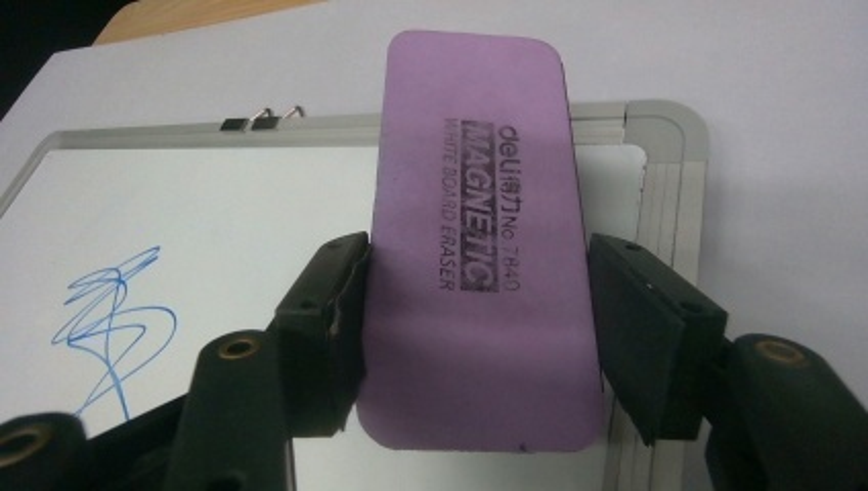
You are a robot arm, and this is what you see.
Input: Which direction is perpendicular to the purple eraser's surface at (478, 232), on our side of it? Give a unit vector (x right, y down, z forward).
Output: [0.02, -0.35, -0.94]
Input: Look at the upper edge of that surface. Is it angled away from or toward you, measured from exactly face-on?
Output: away
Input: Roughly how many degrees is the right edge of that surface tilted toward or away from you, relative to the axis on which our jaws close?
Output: 1 degree away
